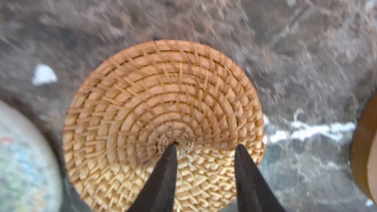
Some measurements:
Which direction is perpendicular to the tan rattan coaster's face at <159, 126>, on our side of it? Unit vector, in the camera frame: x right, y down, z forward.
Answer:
(0.07, 0.44, -0.89)
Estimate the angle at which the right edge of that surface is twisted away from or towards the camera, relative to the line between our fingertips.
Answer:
9° away from the camera
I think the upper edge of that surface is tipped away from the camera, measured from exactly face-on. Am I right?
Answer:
no
